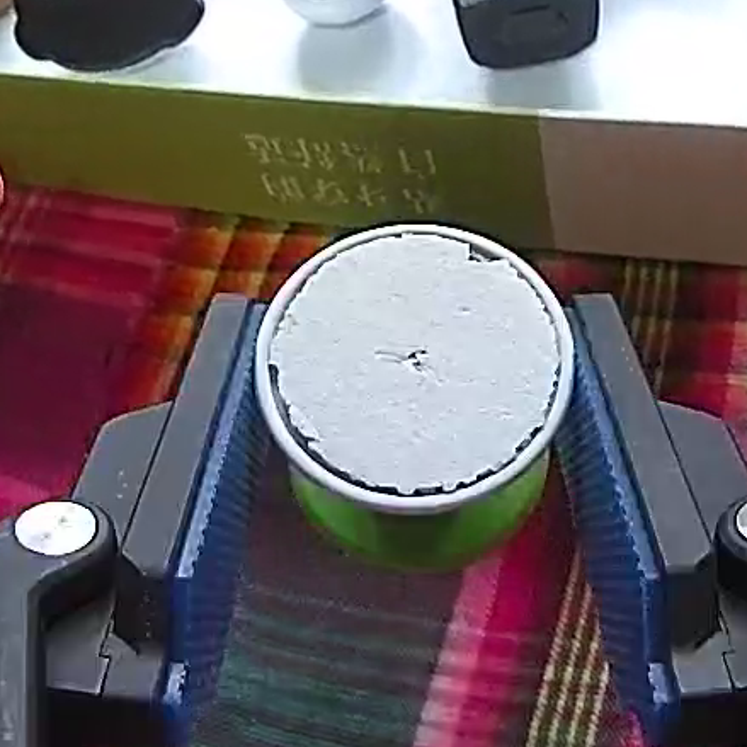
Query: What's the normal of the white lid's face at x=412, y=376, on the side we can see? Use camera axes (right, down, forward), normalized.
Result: x=-0.08, y=-0.39, z=-0.92
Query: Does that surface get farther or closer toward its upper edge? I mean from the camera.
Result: Farther
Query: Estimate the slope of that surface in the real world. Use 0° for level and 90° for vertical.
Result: 9°
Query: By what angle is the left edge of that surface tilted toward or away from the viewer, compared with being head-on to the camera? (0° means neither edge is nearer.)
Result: Away from the viewer by 3°
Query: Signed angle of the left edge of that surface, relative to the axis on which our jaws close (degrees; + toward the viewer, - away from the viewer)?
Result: -4
